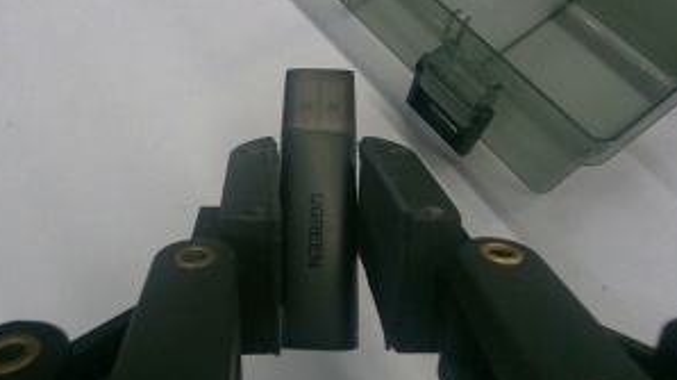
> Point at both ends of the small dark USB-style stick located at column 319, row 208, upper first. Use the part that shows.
column 321, row 69 and column 317, row 349
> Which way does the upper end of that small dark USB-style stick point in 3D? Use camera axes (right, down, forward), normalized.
x=0.00, y=-0.96, z=0.27
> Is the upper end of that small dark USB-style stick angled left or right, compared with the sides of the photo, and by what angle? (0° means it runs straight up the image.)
Right by 1°.
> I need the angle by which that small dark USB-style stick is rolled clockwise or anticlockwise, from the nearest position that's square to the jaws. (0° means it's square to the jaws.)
Clockwise by 2°.
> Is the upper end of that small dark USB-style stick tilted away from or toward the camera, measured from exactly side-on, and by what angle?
Away by 15°.
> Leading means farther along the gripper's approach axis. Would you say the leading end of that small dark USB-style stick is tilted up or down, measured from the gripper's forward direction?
Up.
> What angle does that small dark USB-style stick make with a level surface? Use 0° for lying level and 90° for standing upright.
4°.
